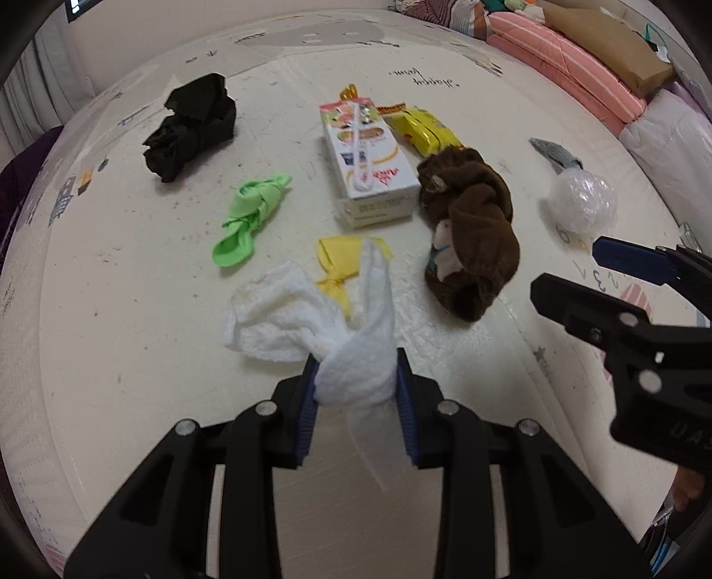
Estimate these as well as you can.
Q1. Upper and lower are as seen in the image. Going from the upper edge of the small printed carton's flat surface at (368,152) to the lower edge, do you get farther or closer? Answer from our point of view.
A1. closer

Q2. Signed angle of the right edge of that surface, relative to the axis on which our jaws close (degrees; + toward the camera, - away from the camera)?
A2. 2

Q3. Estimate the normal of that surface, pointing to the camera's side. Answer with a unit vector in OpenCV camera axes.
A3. x=-0.02, y=-0.33, z=-0.94

